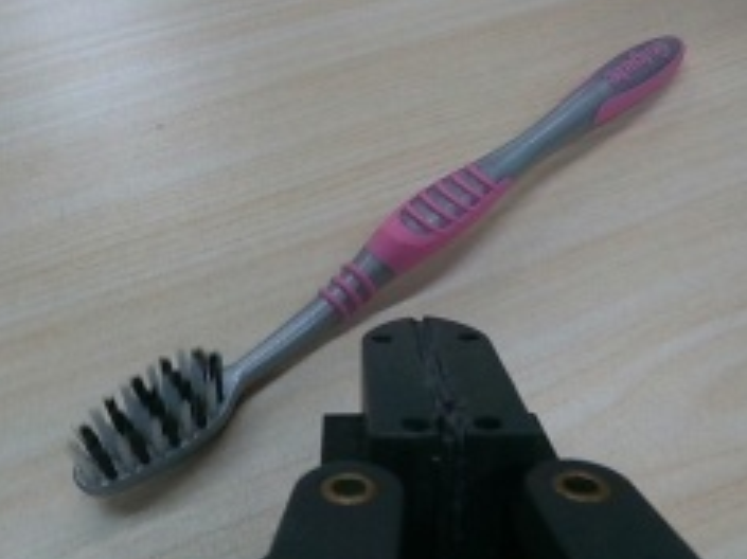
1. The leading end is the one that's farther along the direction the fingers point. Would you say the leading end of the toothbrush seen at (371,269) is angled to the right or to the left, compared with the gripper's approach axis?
right
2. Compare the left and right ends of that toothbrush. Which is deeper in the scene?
right
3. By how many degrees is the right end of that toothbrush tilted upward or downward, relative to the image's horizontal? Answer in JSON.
{"direction": "up", "degrees": 37}
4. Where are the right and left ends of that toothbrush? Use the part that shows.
(678,38) and (80,487)
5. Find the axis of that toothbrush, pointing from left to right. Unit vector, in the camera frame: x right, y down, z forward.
(0.73, -0.55, 0.40)
